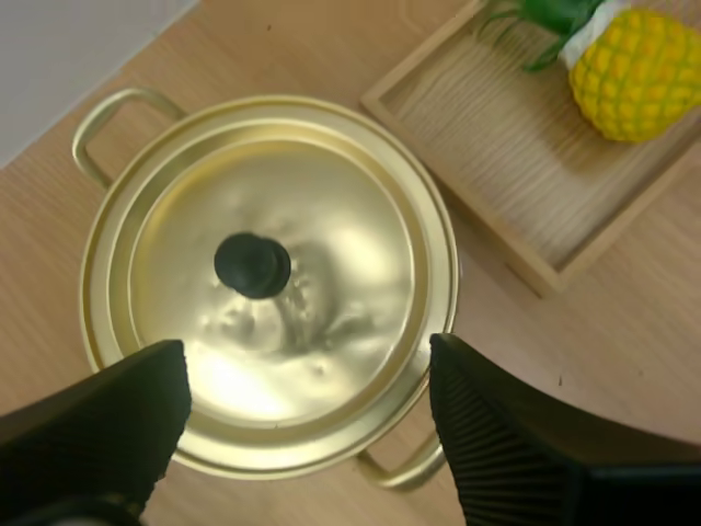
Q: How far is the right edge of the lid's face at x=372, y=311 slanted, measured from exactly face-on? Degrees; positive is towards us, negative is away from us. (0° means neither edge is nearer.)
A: 1
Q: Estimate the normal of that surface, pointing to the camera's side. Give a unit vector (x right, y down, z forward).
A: (-0.07, -0.17, -0.98)
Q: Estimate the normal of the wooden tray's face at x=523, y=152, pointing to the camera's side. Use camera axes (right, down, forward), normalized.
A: (-0.07, -0.15, -0.99)
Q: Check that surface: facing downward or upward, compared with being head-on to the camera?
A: Up.
